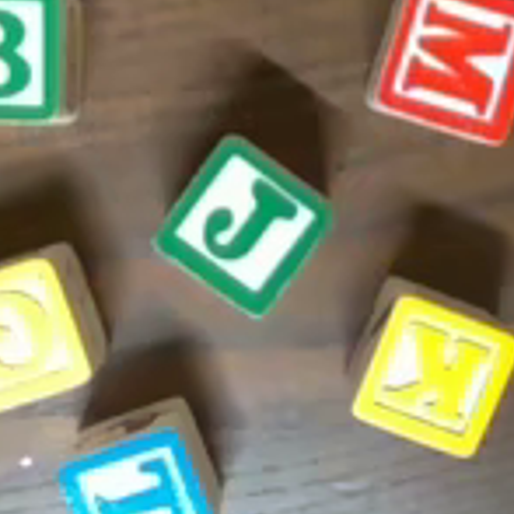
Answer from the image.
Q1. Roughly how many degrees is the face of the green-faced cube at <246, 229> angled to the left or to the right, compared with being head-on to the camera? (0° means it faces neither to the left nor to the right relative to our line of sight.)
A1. 2 degrees to the left

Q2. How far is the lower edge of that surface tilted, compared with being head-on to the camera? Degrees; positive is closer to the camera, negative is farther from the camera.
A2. -6

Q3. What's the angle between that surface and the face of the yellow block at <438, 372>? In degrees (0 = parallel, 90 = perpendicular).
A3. 0 degrees

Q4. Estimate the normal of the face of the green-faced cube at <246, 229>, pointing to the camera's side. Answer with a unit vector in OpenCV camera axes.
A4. (-0.02, 0.12, -0.99)

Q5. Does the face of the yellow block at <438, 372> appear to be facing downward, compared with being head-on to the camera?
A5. yes

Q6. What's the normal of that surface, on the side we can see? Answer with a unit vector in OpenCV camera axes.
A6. (-0.02, 0.13, -0.99)

